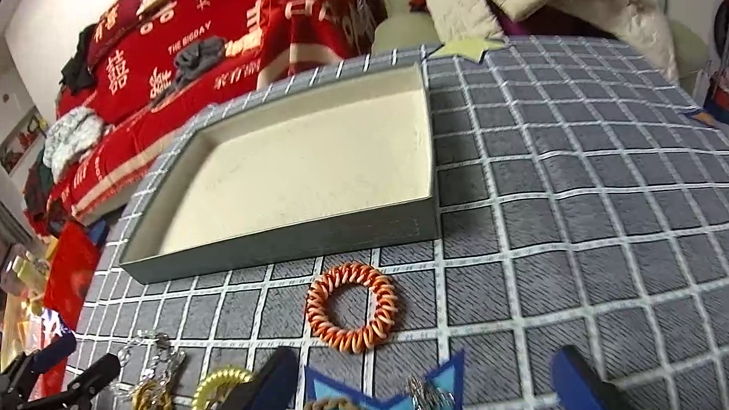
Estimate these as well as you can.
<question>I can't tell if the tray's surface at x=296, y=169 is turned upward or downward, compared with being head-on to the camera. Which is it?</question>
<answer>upward</answer>
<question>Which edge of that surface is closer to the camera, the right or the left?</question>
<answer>the right edge</answer>
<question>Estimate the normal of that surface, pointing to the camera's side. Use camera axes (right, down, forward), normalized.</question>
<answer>[-0.28, -0.68, -0.68]</answer>
